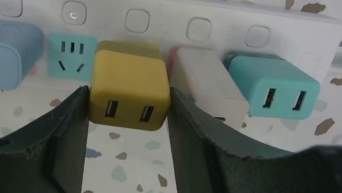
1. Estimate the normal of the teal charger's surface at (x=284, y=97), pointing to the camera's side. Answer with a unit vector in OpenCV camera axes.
[0.16, 0.45, -0.88]
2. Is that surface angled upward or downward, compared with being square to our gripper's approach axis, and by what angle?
up by 31°
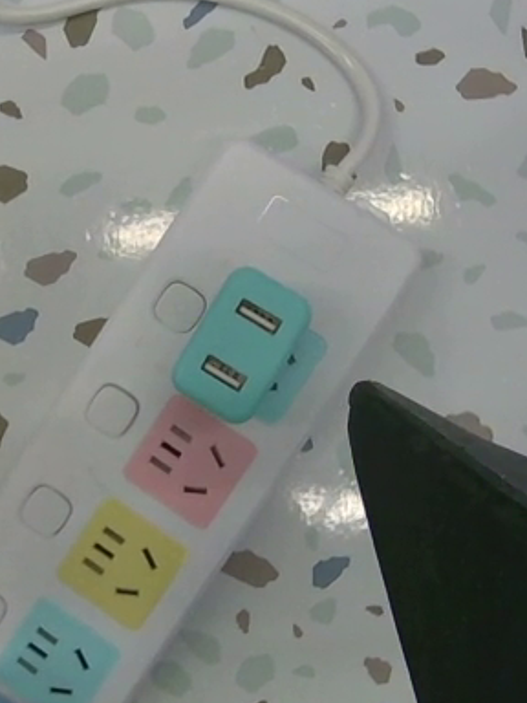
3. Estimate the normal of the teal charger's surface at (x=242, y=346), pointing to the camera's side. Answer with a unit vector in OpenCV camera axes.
[0.05, -0.01, -1.00]
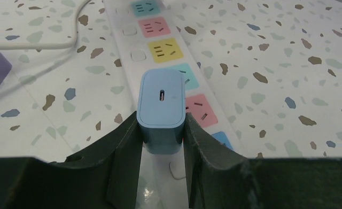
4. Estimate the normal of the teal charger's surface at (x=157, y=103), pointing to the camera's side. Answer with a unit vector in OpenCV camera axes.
[0.01, -0.50, -0.86]
